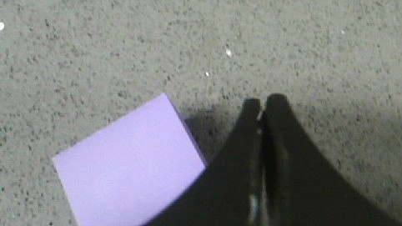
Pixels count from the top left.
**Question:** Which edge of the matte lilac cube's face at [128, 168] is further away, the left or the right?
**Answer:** Left

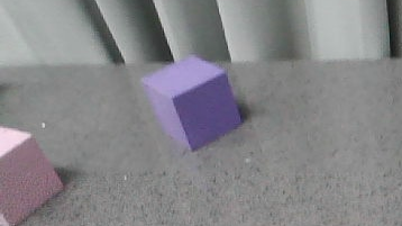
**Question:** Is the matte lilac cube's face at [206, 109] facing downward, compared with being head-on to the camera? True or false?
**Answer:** True

